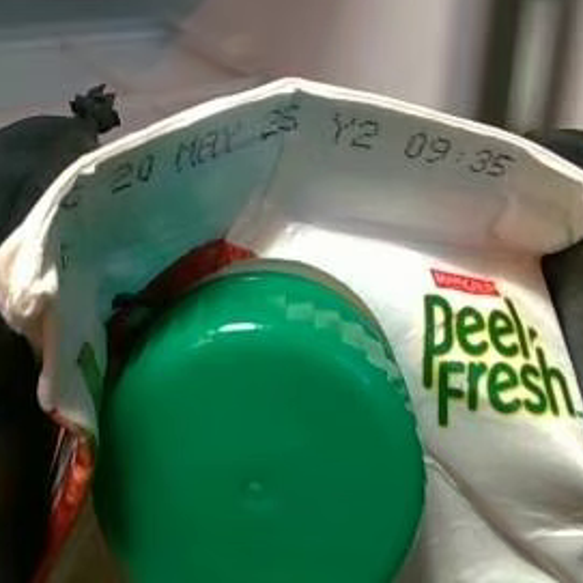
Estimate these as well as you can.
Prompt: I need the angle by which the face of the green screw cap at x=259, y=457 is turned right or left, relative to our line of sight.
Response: Right by 3°

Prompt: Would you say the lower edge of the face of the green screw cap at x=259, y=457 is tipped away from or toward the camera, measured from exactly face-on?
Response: Away

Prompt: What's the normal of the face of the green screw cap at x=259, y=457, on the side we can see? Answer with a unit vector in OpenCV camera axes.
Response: [0.09, 0.25, -0.96]

